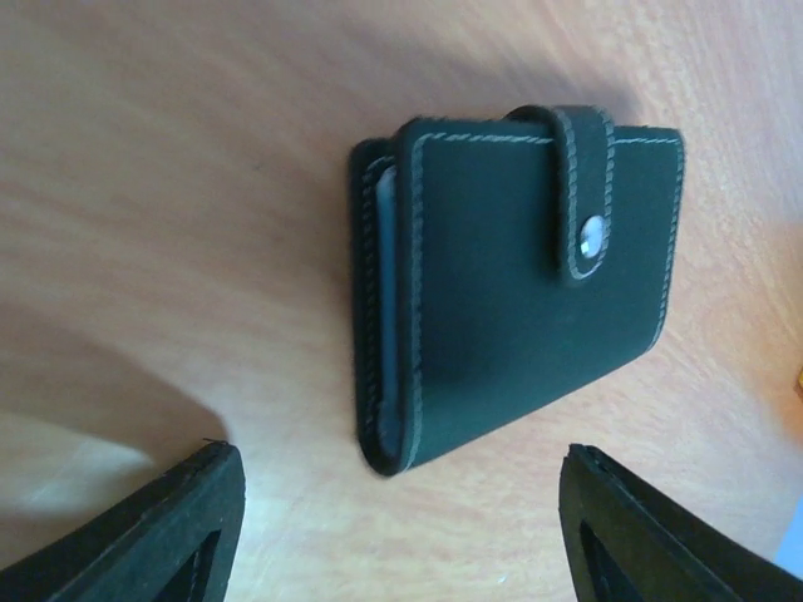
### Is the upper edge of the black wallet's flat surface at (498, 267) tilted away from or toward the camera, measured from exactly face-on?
Toward.

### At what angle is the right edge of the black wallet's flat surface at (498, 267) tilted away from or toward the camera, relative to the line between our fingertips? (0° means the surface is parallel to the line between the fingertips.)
38° away.

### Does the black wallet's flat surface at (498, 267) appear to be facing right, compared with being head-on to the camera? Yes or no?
Yes.

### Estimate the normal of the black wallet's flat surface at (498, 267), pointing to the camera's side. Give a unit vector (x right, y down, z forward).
(0.60, 0.25, -0.76)

